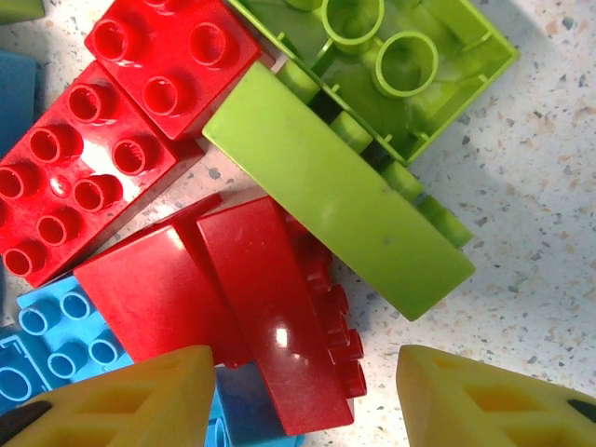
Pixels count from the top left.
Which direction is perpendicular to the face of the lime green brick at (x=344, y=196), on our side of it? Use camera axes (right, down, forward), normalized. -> (-0.12, 0.26, -0.96)
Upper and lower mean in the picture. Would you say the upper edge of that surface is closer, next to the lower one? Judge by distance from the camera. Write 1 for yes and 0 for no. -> 1
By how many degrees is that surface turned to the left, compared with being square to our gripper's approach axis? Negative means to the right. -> 7
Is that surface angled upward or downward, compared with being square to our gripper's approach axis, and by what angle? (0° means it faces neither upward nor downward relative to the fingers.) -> 10° up
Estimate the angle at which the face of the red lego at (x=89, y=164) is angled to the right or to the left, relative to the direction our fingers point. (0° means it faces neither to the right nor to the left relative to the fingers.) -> 6° left
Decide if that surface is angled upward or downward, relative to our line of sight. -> down
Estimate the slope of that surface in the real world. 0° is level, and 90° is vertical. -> 1°
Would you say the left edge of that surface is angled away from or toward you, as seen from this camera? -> away
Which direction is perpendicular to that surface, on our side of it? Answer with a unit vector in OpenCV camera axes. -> (-0.12, 0.26, -0.96)
